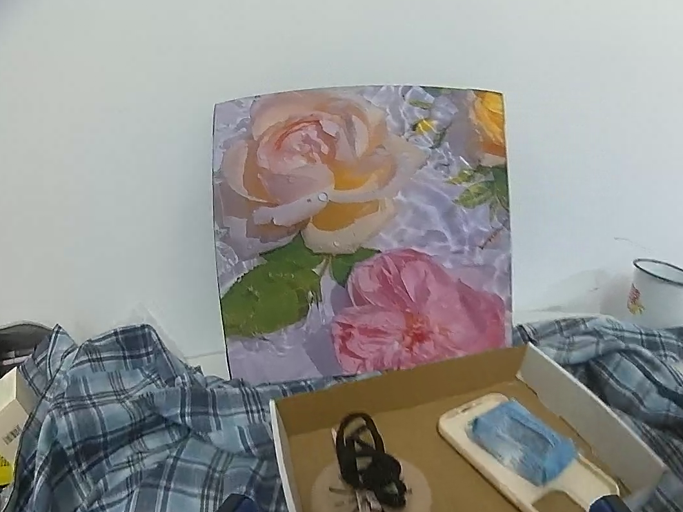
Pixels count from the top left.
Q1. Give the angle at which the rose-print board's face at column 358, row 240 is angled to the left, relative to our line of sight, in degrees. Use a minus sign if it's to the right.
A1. -3

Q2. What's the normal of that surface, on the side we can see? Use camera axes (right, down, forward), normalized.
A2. x=0.01, y=-0.02, z=-1.00

